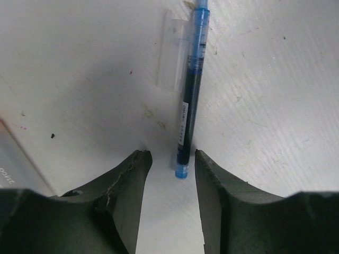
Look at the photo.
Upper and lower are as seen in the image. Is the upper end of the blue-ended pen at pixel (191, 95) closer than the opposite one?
yes
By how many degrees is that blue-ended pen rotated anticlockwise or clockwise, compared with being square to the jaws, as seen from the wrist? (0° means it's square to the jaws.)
clockwise by 7 deg
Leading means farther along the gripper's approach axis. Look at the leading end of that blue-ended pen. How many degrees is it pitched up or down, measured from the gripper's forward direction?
up by 61 deg
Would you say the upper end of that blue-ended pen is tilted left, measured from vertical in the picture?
no
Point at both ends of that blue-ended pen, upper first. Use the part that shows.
(205, 0) and (179, 178)
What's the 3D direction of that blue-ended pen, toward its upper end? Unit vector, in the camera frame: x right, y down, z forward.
(0.10, -0.93, -0.35)
